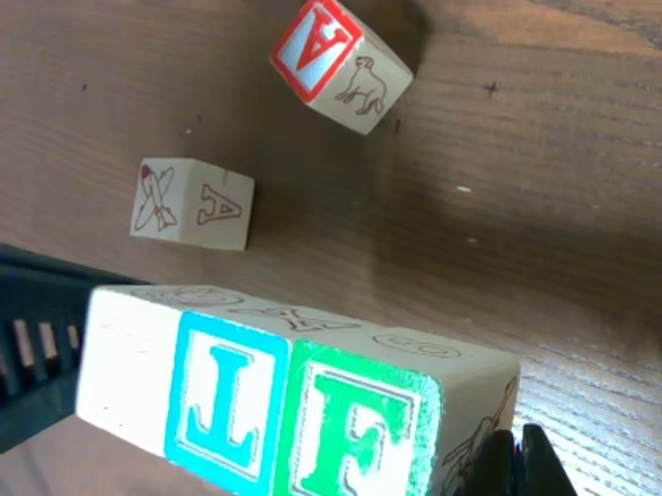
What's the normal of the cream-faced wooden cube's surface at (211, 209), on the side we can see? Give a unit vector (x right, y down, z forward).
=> x=0.76, y=0.07, z=-0.64
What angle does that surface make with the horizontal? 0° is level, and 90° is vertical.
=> 88 degrees
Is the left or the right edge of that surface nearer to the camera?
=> Left
